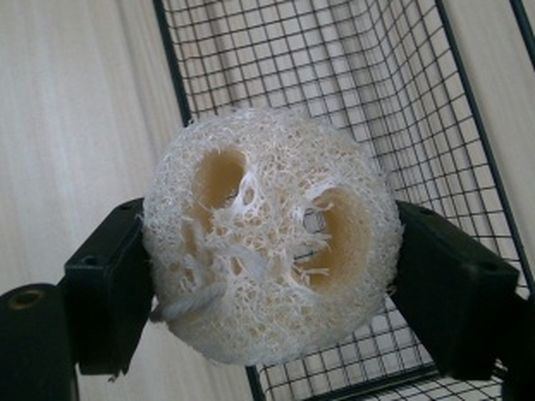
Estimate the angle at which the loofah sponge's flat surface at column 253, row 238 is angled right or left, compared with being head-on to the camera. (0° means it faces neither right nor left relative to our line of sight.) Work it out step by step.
Normal (right, down, forward): (0.10, -0.16, -0.98)
Result: 4° right
